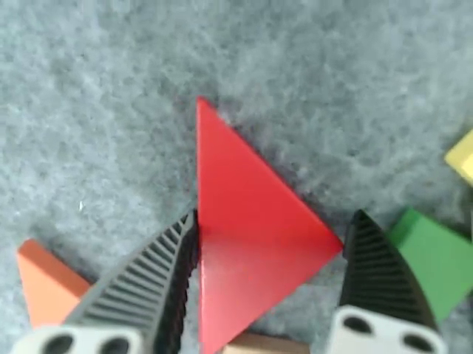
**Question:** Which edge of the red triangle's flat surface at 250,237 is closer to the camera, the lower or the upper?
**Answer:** The upper edge.

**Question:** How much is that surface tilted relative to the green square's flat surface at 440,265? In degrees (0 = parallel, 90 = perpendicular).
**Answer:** 7 deg.

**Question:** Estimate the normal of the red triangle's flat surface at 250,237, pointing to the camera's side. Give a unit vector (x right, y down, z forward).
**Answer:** (-0.02, 0.30, -0.95)

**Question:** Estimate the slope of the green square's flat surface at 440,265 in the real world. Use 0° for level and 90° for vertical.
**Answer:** 4 deg.

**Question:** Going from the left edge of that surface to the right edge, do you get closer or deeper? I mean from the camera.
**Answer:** Deeper.

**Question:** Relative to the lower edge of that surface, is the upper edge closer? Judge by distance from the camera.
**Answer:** Yes.

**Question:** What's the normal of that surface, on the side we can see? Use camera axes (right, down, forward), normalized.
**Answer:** (0.07, 0.36, -0.93)

